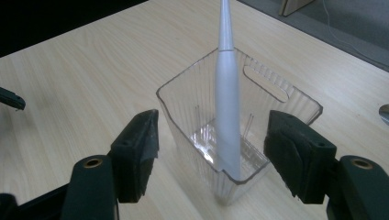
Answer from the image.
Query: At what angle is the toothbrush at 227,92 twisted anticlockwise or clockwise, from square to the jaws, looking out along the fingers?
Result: anticlockwise by 3 degrees
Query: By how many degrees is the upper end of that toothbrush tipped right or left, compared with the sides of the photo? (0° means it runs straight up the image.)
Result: left by 1 degree
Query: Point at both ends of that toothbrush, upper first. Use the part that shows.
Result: 225,0 and 229,179
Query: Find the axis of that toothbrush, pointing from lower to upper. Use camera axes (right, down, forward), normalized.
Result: (-0.04, -0.99, -0.09)
